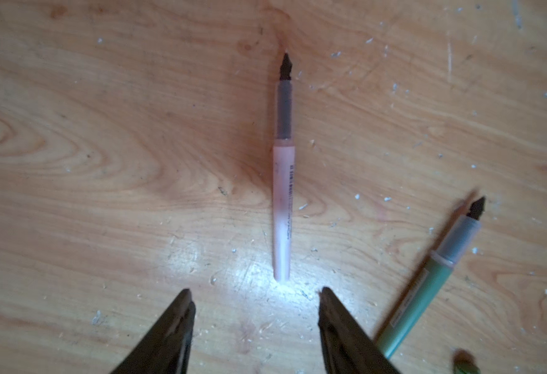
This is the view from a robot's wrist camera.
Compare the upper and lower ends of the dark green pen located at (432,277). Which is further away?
The lower end.
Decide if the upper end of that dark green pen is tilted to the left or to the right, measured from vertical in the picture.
To the right.
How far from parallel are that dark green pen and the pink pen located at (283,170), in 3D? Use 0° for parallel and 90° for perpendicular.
24 degrees.
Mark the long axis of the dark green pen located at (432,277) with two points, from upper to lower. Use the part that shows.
(486,197) and (381,352)
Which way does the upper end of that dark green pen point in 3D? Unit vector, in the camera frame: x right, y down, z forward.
[0.42, -0.89, -0.20]
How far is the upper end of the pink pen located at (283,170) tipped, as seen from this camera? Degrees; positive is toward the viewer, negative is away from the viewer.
11
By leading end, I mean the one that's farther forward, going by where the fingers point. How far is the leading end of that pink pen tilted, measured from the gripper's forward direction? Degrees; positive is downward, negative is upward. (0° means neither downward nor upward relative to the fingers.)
-74
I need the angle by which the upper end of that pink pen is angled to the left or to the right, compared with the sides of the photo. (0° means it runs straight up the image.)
1 degree to the right.
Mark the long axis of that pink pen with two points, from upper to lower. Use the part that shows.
(285,53) and (282,282)
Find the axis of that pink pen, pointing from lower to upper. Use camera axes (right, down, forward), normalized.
[0.01, -0.97, -0.22]
